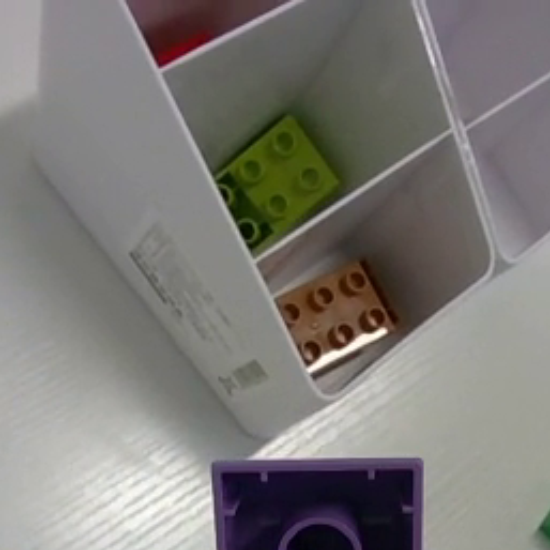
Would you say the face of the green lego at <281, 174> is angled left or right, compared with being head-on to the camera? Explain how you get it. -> Normal (right, down, forward): [-0.15, -0.02, -0.99]
Result: left
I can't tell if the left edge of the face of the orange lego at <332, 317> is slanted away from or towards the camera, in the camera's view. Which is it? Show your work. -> Normal (right, down, forward): [0.38, -0.32, -0.87]
Result: towards the camera
